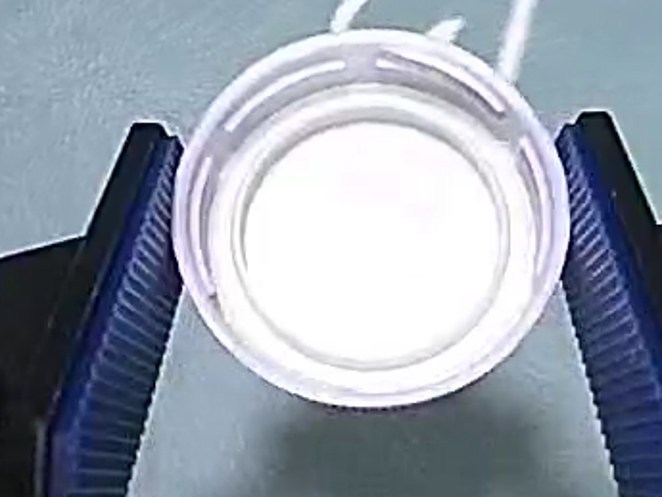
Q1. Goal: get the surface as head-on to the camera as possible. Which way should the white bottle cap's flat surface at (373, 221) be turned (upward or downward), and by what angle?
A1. turn it down by 4 degrees

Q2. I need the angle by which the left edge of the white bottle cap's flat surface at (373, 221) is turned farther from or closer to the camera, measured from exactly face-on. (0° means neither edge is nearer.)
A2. farther by 1 degree

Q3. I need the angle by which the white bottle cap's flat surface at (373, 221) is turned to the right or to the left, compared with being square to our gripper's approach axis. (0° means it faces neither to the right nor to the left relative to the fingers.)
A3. left by 2 degrees

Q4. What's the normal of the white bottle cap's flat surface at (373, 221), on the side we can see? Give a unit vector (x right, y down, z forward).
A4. [-0.05, -0.05, -1.00]

